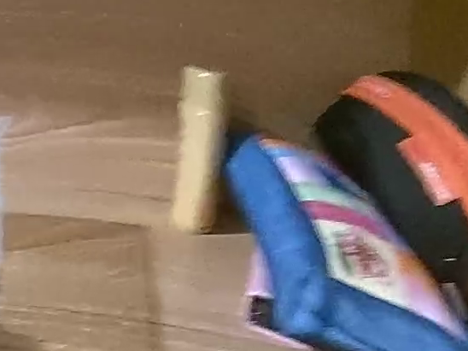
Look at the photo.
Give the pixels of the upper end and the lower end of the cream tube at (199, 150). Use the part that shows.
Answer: (203, 67) and (191, 233)
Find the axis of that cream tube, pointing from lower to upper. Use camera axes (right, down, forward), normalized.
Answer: x=0.18, y=-0.94, z=-0.29
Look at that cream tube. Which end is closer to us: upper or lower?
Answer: Upper.
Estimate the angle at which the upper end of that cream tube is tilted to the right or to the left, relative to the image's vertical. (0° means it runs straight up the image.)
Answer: 4 degrees right.
